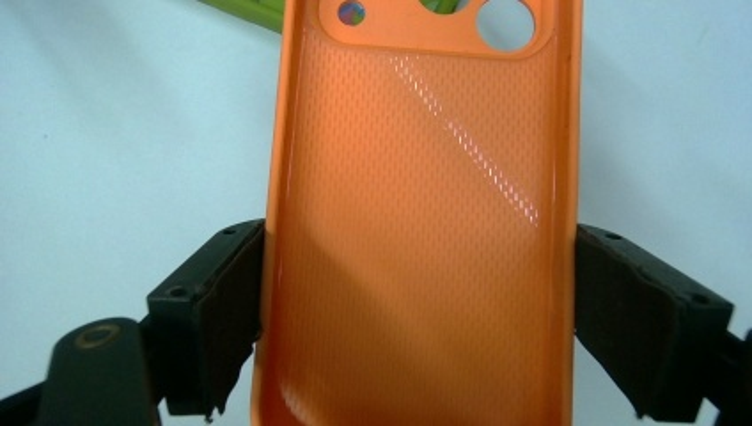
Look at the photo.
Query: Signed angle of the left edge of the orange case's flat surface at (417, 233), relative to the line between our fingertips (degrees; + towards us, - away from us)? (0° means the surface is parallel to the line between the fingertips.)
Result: -1
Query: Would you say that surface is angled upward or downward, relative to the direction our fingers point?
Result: up
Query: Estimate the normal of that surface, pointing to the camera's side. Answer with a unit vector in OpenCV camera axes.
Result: (-0.01, -0.09, -1.00)
